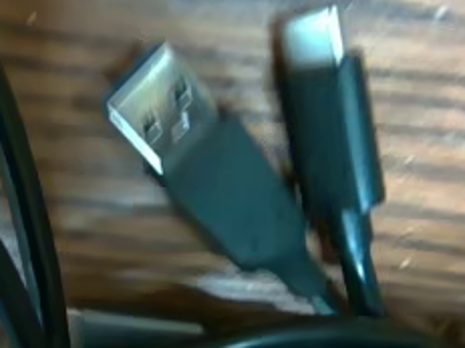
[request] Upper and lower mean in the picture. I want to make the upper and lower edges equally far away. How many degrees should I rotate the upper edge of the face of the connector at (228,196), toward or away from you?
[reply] turn it 20° away from me
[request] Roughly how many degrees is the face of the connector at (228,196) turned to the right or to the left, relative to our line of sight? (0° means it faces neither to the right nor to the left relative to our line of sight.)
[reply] 19° right
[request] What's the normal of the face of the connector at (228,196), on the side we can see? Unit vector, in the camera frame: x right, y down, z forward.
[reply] x=0.32, y=0.29, z=-0.90
